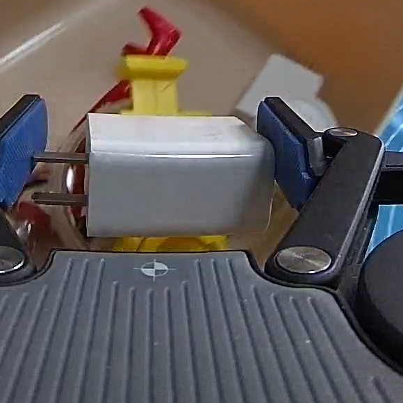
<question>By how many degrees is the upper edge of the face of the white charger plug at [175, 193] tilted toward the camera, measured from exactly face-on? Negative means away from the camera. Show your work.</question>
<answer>Normal (right, down, forward): x=0.17, y=0.54, z=-0.82
Result: 32</answer>
